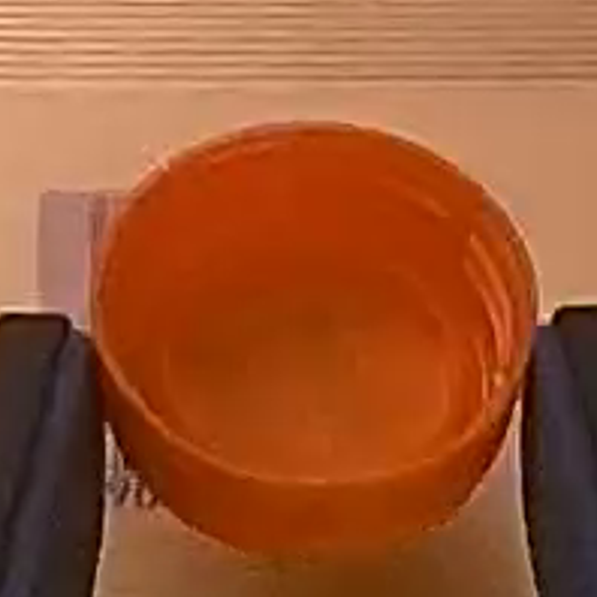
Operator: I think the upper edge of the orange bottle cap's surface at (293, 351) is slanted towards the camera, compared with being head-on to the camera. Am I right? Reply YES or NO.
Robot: NO
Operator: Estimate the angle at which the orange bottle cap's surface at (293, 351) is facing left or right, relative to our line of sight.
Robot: right by 2 deg
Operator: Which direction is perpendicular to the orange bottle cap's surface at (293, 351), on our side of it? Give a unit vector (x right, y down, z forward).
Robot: [0.03, -0.26, -0.96]
